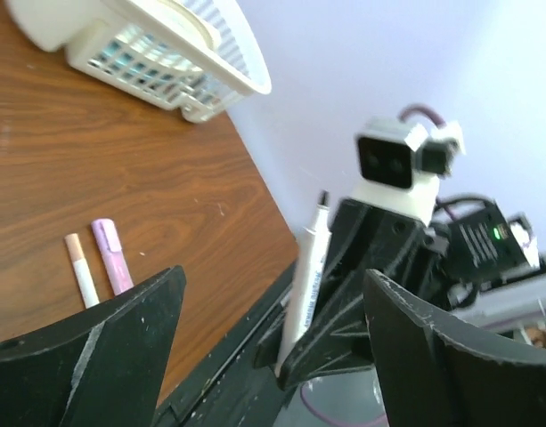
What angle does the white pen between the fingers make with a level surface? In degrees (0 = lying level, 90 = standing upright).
41 degrees
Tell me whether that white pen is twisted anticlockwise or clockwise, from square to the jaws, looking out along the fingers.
Clockwise
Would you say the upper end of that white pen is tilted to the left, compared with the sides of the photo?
No
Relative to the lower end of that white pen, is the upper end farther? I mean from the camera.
No
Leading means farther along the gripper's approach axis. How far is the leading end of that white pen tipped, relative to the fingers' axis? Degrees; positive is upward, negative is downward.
55
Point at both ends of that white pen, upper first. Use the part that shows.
column 328, row 192 and column 282, row 377
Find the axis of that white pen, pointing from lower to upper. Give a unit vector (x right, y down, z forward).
x=0.20, y=-0.95, z=-0.23
